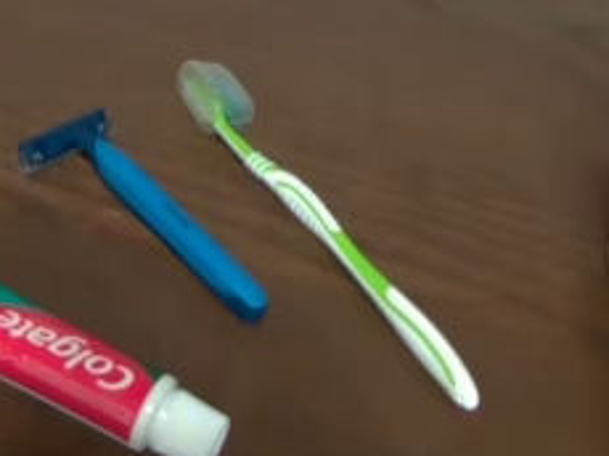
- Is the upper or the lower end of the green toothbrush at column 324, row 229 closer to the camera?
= The lower end.
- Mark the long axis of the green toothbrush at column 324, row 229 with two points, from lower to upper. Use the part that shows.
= column 481, row 400 and column 178, row 69
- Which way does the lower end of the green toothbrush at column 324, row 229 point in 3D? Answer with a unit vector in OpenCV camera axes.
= x=0.60, y=0.65, z=-0.46
